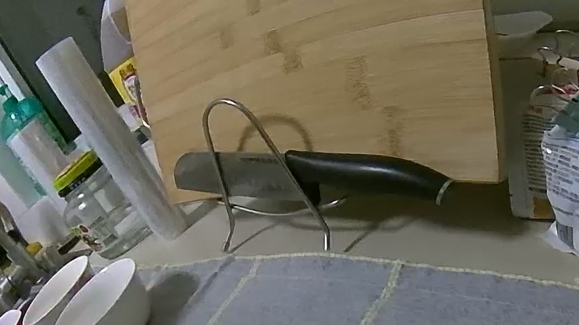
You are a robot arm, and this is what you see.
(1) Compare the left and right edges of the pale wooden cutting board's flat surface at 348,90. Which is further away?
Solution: left
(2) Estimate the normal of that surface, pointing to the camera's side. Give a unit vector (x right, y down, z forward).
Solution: [-0.66, 0.21, -0.72]
